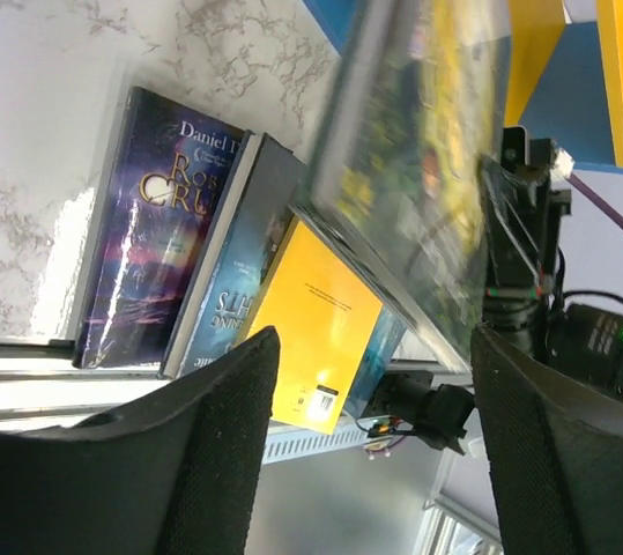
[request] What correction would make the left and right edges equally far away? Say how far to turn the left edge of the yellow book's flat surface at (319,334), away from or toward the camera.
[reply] turn it 38 deg away from the camera
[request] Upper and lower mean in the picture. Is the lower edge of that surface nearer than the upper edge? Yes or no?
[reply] no
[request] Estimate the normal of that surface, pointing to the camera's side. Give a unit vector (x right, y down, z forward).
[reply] [0.58, 0.11, -0.80]
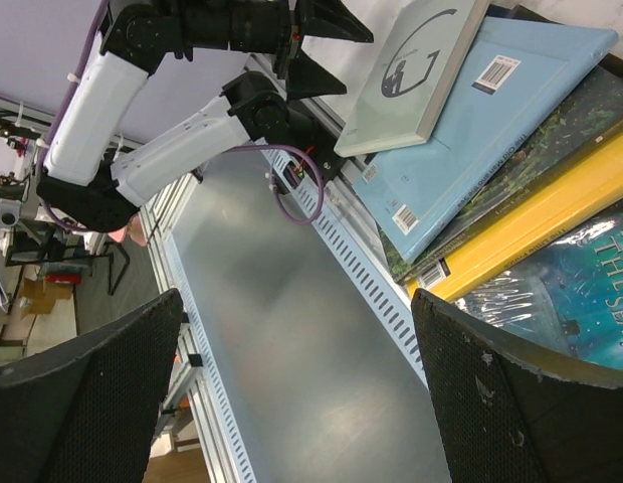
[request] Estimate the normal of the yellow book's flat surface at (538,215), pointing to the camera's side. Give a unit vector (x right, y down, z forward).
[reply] [-0.71, -0.18, -0.68]
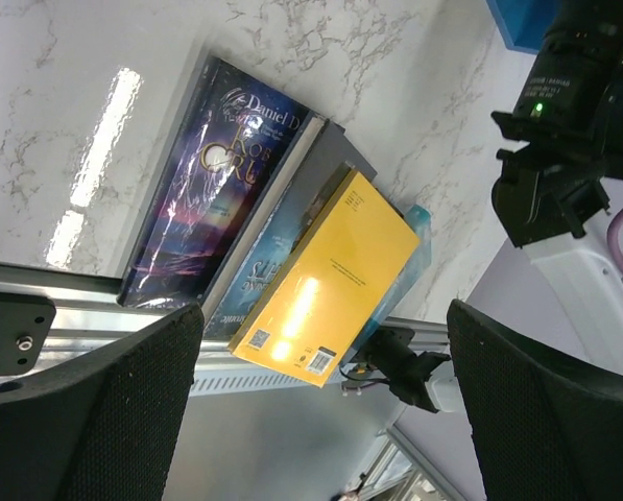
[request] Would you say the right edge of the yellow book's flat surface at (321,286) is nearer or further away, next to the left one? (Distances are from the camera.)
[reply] further away
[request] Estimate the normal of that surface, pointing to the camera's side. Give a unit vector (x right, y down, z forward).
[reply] [0.55, 0.36, -0.75]
